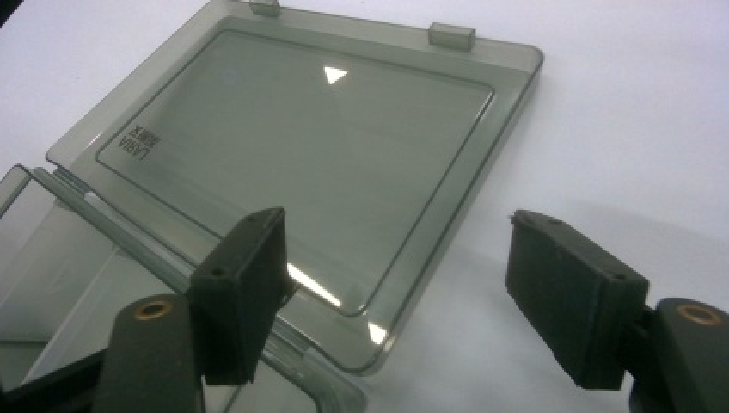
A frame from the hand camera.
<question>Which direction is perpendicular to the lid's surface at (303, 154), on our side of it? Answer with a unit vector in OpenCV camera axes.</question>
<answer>[-0.32, -0.38, -0.87]</answer>
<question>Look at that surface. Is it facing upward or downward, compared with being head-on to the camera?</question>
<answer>Upward.</answer>
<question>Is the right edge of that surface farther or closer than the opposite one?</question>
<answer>Closer.</answer>
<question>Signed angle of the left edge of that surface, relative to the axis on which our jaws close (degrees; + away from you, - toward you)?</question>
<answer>19</answer>
